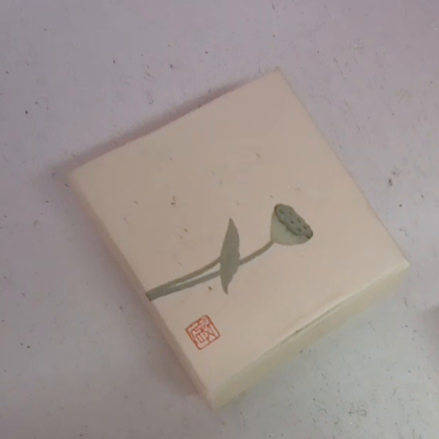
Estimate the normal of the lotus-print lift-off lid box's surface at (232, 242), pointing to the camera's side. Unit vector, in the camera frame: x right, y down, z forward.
[-0.04, -0.51, -0.86]
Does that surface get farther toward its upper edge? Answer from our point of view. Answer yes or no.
yes
